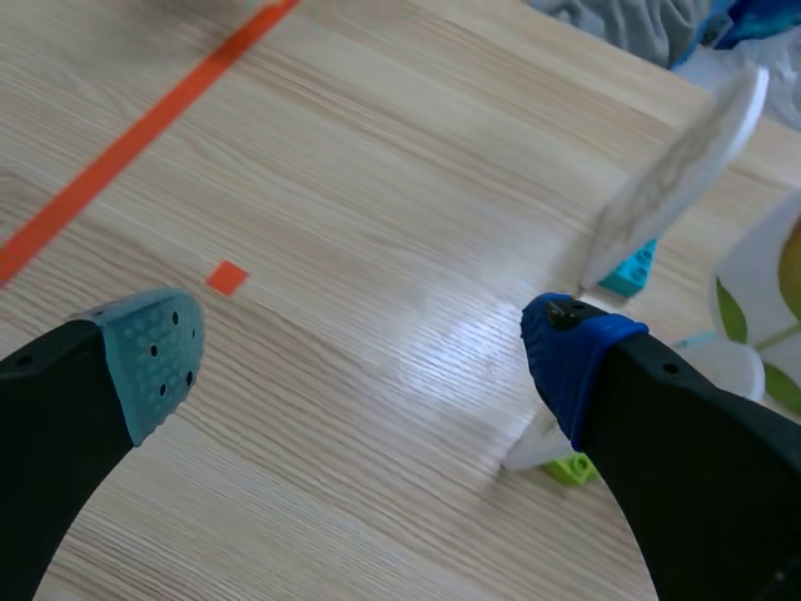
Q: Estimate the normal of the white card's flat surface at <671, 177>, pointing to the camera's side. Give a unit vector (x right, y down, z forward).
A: (-0.89, -0.46, 0.04)
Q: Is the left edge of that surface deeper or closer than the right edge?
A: Deeper
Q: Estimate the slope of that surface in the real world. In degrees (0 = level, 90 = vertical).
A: 89°
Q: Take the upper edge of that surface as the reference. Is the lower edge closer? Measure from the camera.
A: Yep
